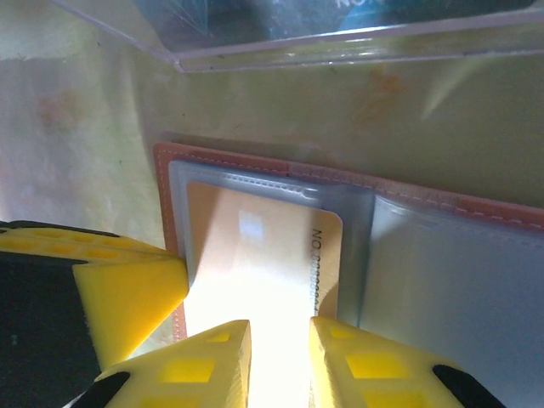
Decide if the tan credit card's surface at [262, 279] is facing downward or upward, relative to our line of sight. downward
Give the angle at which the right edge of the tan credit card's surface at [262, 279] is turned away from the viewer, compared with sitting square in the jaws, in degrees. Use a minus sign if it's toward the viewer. -32
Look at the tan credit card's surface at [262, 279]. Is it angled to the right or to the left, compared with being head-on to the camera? to the left
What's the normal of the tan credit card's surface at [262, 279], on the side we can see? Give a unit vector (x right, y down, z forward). x=-0.54, y=0.32, z=-0.78
